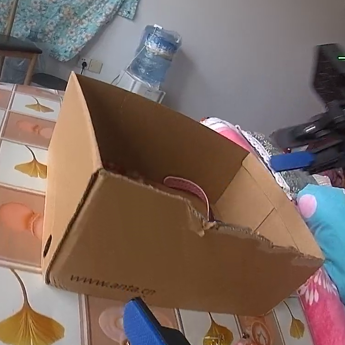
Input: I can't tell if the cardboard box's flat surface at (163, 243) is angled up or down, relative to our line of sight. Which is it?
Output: Down.
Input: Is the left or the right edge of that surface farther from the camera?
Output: The right edge.
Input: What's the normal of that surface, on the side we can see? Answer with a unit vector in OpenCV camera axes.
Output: [0.25, 0.58, -0.77]
